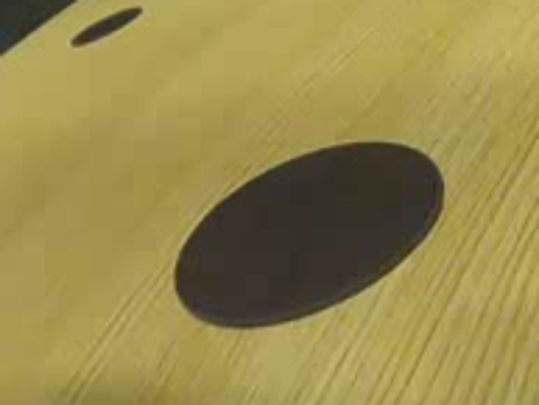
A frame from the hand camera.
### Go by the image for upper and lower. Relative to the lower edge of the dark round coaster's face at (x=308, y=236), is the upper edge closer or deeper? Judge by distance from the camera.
Deeper

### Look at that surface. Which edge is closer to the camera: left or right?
Right

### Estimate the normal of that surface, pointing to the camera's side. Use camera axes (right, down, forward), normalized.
(-0.38, -0.77, -0.51)

